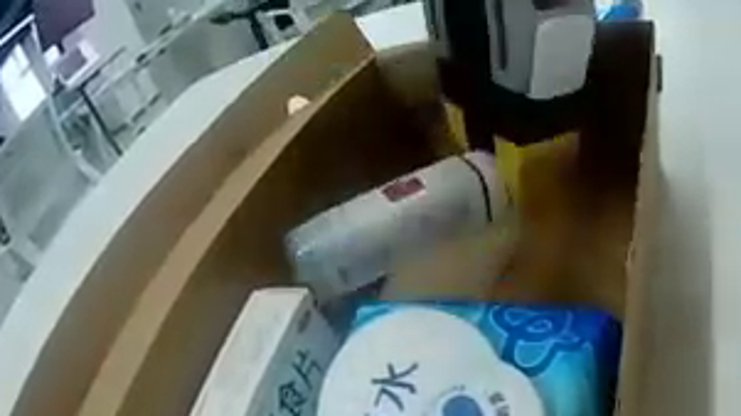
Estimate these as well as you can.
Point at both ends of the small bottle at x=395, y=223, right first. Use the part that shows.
x=499, y=176 and x=295, y=275
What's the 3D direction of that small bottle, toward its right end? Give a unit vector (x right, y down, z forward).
(0.90, -0.41, 0.13)
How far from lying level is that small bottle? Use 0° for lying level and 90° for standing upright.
7°.
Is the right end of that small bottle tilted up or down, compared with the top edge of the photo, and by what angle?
26° up.
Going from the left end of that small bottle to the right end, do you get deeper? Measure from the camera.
Yes.
